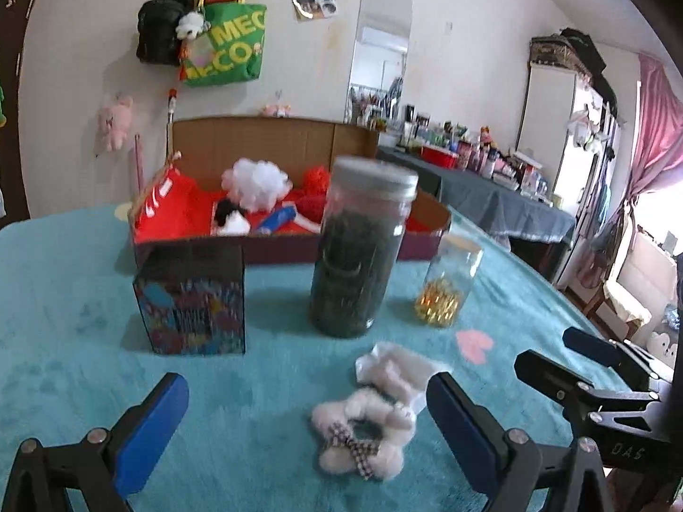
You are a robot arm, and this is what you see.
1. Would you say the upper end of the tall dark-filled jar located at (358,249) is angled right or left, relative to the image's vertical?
Right
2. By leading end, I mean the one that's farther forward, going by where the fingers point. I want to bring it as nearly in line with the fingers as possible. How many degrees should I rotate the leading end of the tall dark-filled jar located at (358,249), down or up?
Turn it up by 71°
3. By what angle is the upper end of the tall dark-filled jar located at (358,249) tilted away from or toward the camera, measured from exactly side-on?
Toward the camera by 26°
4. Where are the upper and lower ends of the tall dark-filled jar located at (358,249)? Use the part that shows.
(377,160) and (335,338)
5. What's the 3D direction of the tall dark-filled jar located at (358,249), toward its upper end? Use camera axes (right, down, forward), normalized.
x=0.19, y=-0.88, z=-0.43
